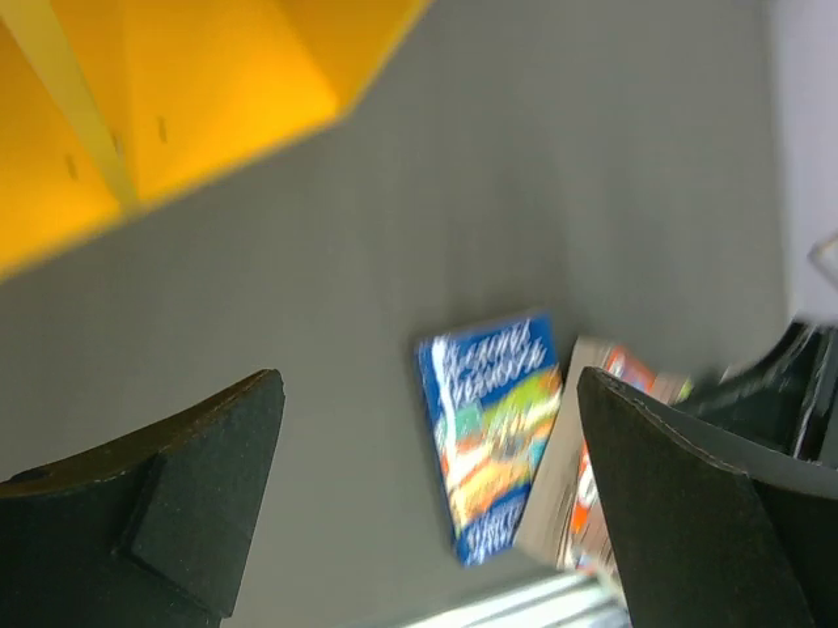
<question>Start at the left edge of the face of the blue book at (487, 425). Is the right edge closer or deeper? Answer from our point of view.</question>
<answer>deeper</answer>
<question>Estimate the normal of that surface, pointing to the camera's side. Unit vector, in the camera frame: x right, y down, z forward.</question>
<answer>[0.37, -0.01, -0.93]</answer>
